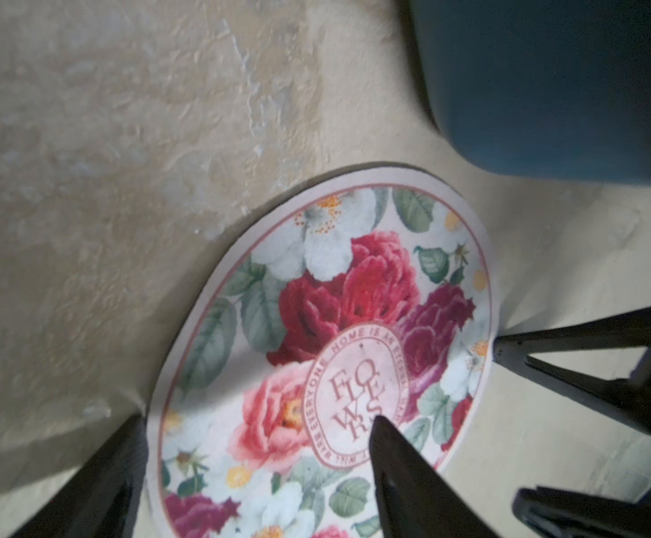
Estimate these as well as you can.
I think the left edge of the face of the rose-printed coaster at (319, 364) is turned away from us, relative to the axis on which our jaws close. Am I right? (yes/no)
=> no
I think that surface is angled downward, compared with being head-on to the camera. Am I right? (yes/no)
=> yes
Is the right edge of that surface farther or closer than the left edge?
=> farther
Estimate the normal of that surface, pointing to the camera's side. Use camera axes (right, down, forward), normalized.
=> [0.54, 0.24, -0.81]
